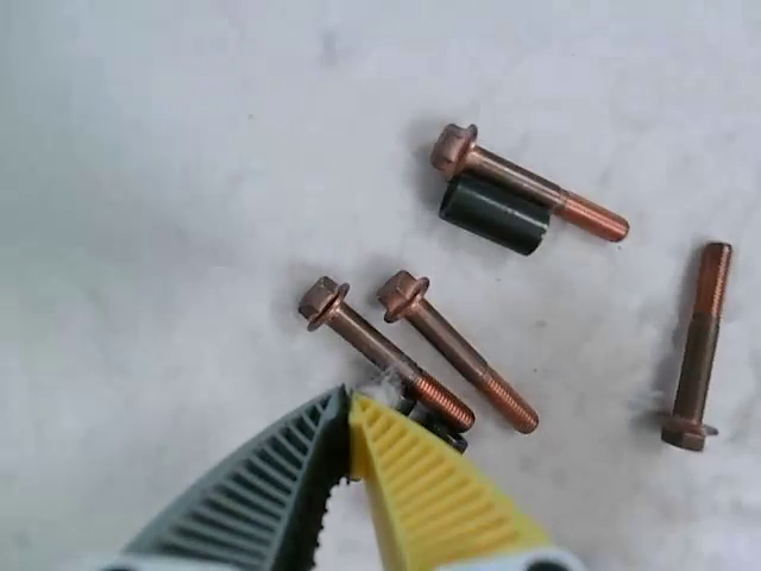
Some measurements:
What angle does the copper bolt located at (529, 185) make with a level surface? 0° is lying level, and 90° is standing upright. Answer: 6°
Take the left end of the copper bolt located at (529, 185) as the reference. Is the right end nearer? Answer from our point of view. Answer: no
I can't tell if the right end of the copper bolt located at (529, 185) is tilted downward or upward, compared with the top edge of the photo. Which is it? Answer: downward
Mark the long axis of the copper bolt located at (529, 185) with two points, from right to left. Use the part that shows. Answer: (626, 234) and (438, 139)
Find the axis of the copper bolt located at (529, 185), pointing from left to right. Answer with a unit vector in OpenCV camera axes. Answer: x=0.90, y=0.40, z=0.18
